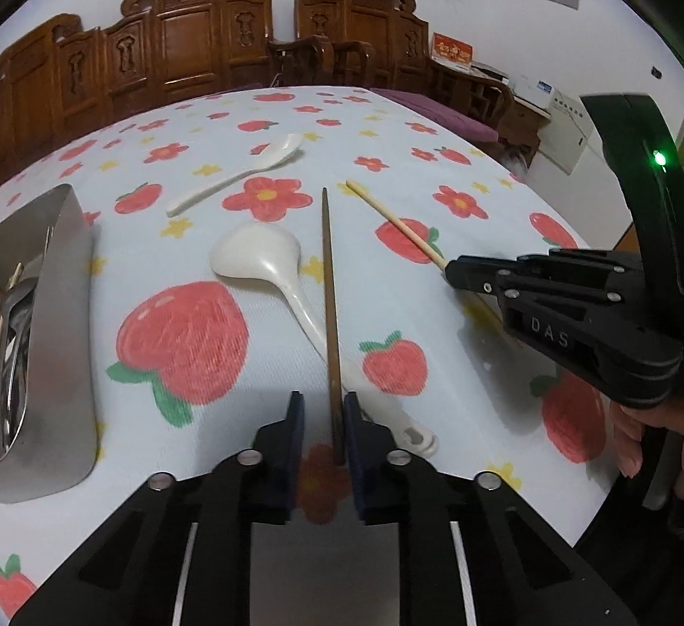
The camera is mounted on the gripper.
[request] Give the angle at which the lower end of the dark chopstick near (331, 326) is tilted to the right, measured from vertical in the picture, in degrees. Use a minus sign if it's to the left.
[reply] 3
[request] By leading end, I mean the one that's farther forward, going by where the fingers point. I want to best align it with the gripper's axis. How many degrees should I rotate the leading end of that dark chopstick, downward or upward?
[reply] turn it 42° down
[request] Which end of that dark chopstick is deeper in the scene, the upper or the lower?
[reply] upper
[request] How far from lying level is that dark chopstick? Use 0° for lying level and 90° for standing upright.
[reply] 0°
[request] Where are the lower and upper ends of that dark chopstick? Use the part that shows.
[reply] (339, 466) and (323, 188)
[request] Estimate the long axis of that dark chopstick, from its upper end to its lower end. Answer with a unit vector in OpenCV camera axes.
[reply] [0.07, 0.81, -0.58]
